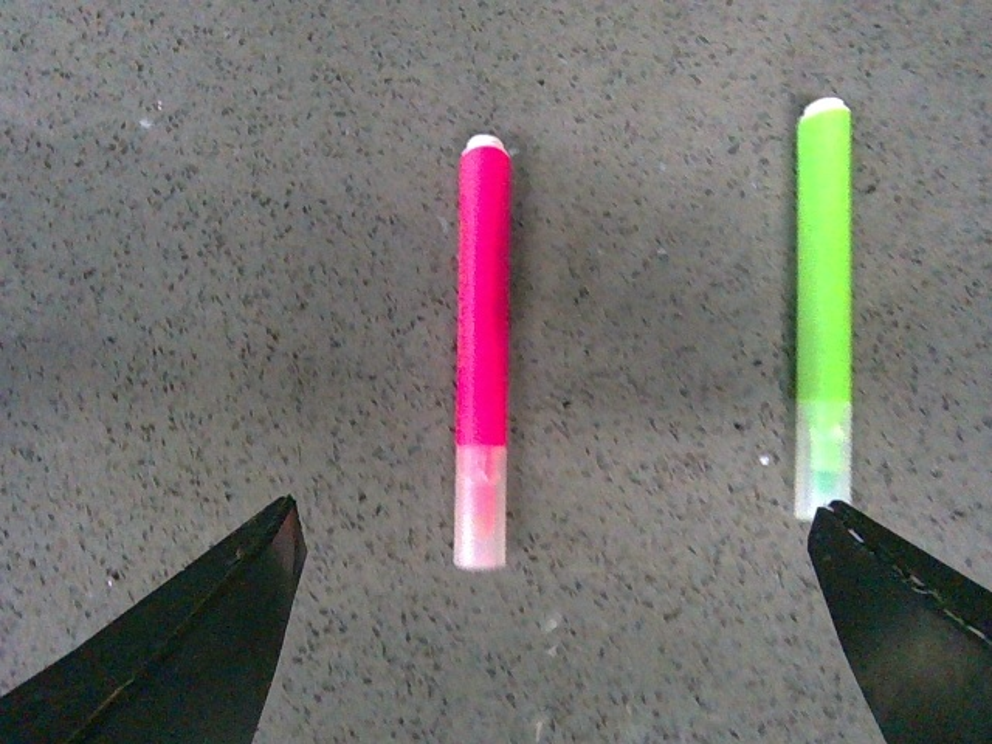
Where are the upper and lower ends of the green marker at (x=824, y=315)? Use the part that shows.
(x=823, y=98) and (x=824, y=521)
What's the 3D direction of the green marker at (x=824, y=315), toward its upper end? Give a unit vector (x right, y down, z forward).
x=0.06, y=-0.99, z=0.12
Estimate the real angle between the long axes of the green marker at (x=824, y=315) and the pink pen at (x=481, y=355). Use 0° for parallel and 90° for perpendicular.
2°
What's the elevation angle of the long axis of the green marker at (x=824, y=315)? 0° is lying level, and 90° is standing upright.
1°
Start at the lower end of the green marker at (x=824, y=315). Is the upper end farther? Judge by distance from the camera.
yes
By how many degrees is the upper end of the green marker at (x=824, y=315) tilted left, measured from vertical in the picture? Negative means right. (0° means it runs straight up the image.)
0
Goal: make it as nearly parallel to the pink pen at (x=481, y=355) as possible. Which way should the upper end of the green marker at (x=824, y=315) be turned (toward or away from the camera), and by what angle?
0°
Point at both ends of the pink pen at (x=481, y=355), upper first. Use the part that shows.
(x=486, y=135) and (x=477, y=569)
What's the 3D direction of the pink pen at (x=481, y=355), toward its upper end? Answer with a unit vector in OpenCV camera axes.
x=0.02, y=-0.99, z=0.13
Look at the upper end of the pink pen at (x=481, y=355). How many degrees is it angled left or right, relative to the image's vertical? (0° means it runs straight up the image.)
1° right
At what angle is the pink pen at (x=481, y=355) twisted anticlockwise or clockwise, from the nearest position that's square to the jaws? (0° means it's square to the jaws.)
0°
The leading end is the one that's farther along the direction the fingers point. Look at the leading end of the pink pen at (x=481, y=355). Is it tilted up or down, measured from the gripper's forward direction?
up
